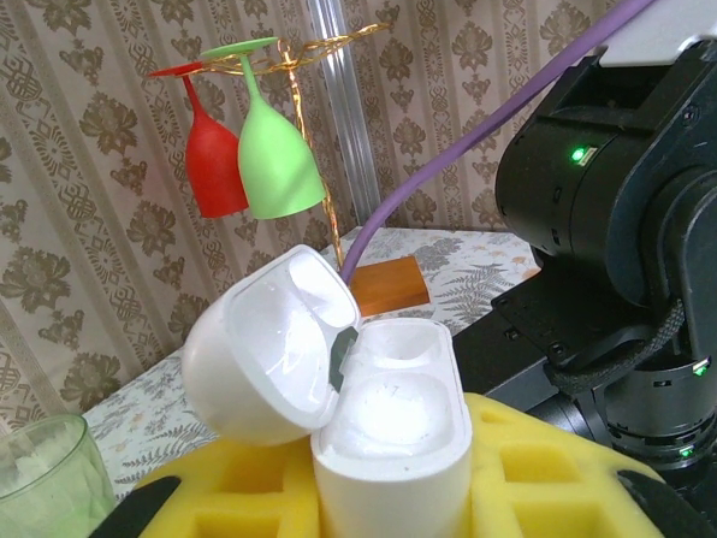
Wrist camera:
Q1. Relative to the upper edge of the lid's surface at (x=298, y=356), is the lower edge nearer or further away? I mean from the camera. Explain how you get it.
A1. Normal (right, down, forward): (0.65, -0.71, -0.25)
Result: Nearer.

